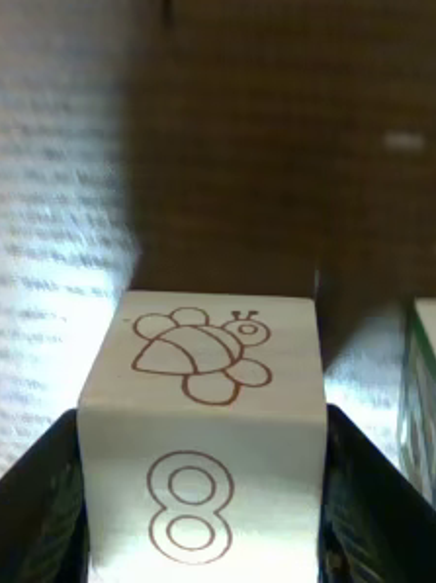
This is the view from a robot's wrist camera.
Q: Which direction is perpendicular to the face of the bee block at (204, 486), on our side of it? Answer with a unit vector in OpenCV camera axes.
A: x=-0.01, y=0.39, z=-0.92
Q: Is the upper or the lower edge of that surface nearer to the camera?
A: upper
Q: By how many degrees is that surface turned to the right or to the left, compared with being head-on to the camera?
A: left by 3°
